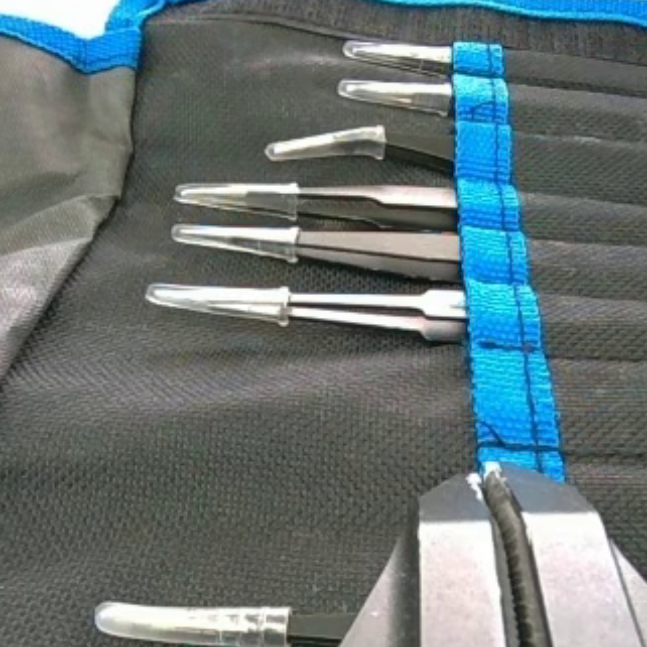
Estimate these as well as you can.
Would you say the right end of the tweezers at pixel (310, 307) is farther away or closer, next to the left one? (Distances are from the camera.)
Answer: closer
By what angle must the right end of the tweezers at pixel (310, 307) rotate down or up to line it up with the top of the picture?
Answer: turn it up by 4 degrees
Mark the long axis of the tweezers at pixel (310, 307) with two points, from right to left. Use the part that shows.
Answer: (466, 317) and (146, 297)
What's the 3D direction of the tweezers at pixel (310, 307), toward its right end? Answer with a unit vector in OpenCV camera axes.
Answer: x=0.98, y=0.06, z=-0.17
